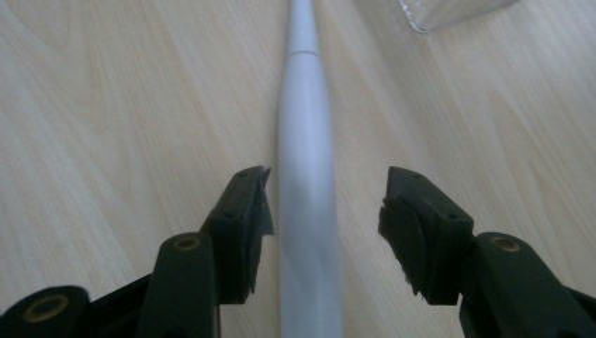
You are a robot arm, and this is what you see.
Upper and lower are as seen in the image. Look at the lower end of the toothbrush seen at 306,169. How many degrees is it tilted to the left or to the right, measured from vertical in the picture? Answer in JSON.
{"direction": "right", "degrees": 2}
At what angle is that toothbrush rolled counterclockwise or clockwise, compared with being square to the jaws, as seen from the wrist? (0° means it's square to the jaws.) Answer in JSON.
{"direction": "CCW", "degrees": 2}
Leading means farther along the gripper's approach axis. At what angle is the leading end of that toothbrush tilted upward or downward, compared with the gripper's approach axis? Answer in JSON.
{"direction": "up", "degrees": 61}
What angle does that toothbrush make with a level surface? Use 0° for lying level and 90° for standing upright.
5 degrees
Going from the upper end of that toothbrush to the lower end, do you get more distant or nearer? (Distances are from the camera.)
Nearer
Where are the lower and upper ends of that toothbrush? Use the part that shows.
311,337 and 301,0
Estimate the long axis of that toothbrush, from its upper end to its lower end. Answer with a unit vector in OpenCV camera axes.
(0.02, 0.98, -0.20)
